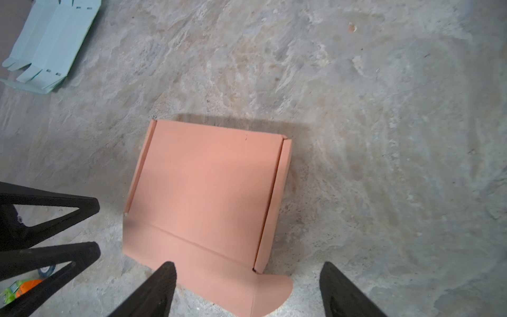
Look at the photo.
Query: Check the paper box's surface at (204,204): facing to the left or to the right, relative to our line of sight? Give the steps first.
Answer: Normal (right, down, forward): [-0.29, -0.25, -0.93]
Result: To the left.
